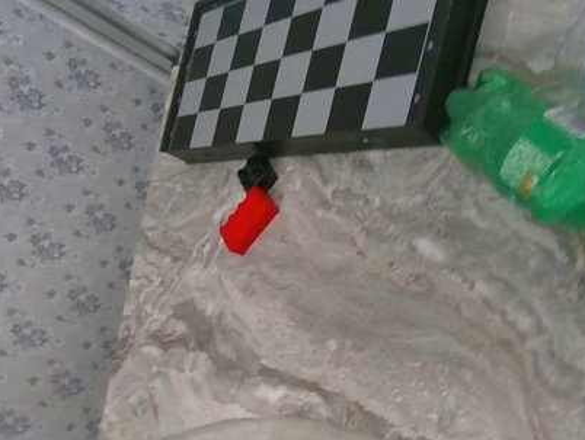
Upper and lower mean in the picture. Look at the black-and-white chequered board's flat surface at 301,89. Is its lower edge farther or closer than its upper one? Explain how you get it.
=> Normal (right, down, forward): x=-0.67, y=-0.30, z=-0.68
Result: Closer
